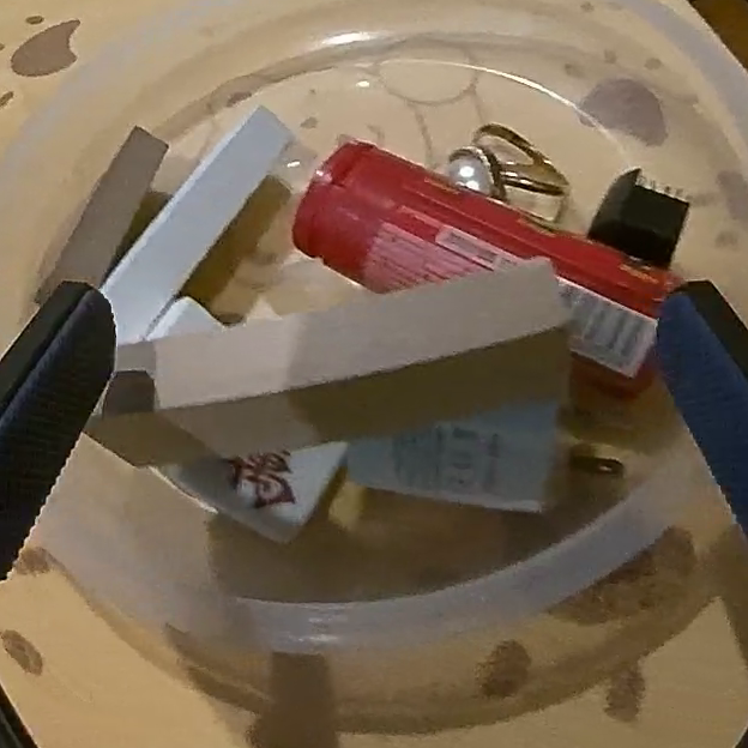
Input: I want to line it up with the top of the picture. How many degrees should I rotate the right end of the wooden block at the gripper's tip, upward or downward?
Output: Turn it 11 deg down
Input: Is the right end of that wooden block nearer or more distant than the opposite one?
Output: Nearer
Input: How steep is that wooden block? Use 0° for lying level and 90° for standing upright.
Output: 6 deg
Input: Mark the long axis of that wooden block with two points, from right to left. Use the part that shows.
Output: x=568, y=319 and x=85, y=417
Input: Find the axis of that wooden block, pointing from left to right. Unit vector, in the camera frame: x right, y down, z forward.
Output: [0.96, -0.22, -0.20]
